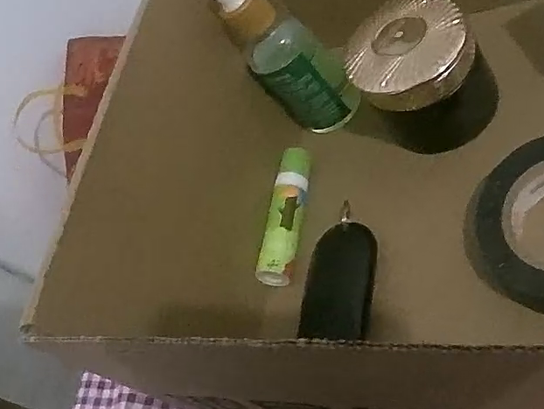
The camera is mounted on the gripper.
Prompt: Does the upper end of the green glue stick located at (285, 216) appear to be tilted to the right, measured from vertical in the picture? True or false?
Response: true

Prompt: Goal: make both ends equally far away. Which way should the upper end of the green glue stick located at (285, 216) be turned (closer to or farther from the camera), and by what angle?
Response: turn it closer to the camera by 28 degrees

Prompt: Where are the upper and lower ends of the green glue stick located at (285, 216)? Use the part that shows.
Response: (297, 147) and (271, 286)

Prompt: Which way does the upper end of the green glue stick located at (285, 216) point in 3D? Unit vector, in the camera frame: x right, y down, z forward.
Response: (0.17, -0.86, 0.47)

